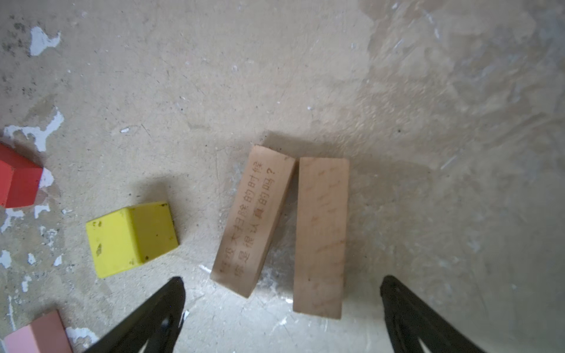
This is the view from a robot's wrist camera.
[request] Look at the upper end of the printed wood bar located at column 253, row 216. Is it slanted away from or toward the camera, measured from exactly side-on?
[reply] toward the camera
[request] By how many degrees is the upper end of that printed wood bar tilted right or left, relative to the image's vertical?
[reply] 17° right
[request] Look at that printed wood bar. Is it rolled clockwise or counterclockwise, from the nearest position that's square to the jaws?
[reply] clockwise
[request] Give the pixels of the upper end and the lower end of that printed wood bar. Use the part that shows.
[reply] column 274, row 150 and column 230, row 292
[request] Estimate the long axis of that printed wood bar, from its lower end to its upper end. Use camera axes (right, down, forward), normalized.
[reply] x=0.32, y=-0.94, z=-0.07
